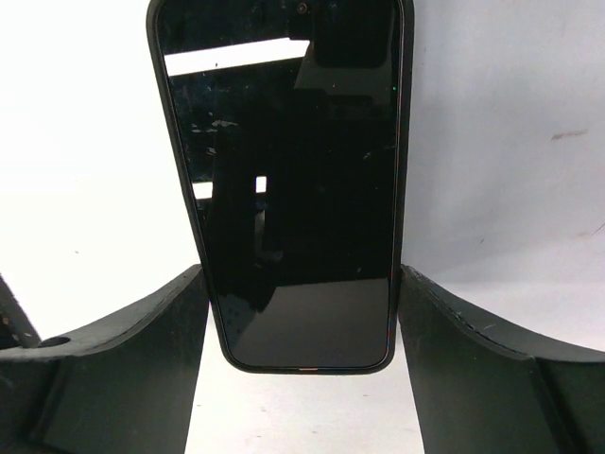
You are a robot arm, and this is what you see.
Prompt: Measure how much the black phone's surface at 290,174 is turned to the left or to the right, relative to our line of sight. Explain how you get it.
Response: Normal (right, down, forward): (-0.07, 0.44, -0.89)
Result: Left by 6 degrees.

